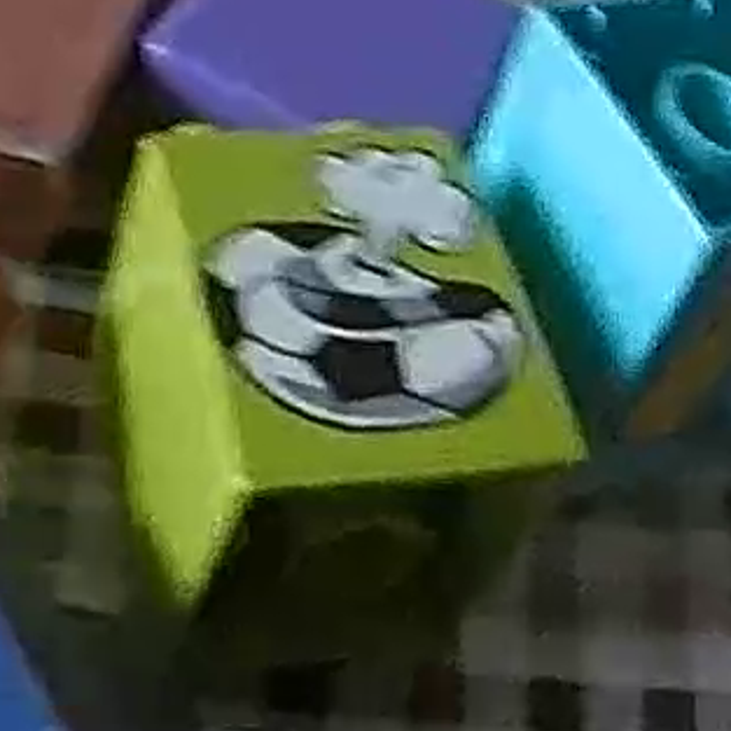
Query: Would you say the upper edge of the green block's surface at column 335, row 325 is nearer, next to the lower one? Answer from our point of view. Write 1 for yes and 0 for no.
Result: 0
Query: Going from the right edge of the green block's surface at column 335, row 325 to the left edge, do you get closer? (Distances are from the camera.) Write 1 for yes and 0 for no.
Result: 1
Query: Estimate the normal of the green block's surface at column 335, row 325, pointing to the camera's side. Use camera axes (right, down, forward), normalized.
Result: (0.30, -0.62, -0.72)
